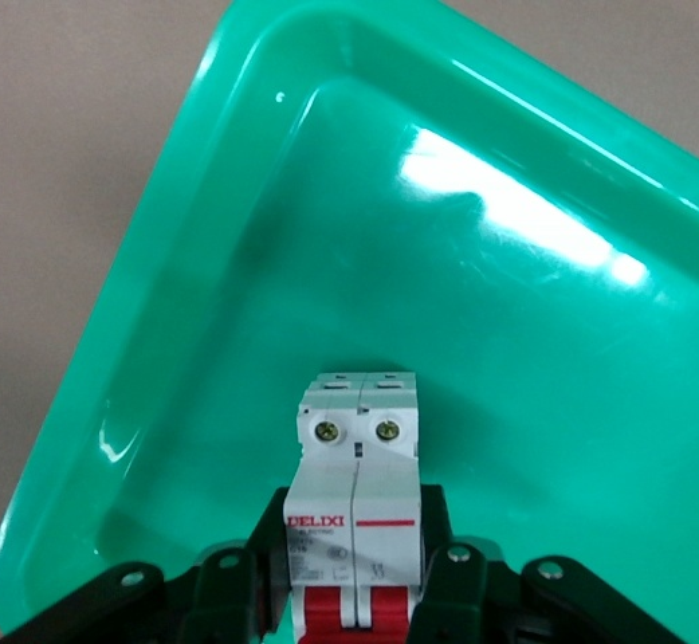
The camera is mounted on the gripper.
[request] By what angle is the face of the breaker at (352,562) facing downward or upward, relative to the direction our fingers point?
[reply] upward by 2°
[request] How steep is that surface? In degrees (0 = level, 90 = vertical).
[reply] 8°
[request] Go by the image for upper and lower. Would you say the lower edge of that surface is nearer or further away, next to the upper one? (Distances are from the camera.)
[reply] further away
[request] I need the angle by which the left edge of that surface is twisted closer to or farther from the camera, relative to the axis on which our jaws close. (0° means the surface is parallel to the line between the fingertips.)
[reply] farther from the camera by 1°
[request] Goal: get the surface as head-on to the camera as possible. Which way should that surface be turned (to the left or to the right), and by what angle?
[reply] turn it to the right by 6°
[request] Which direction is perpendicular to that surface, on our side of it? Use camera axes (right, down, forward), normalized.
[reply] [-0.10, 0.07, -0.99]
